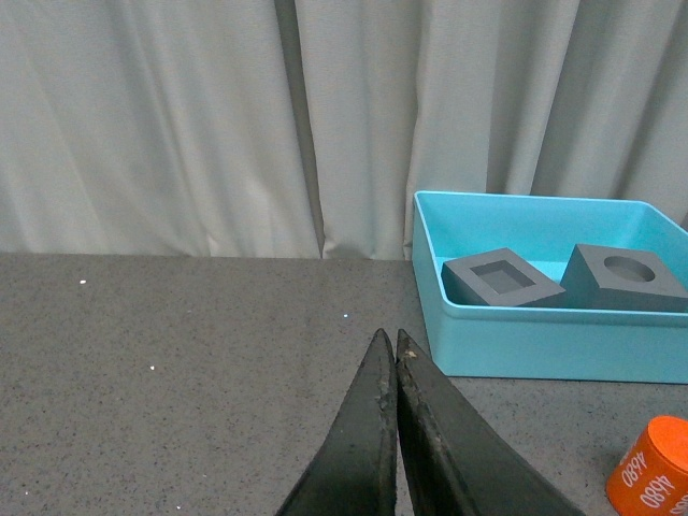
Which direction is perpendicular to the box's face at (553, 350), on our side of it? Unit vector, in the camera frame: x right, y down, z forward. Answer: (-0.03, 0.63, -0.77)
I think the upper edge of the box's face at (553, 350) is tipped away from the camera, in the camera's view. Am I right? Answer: No
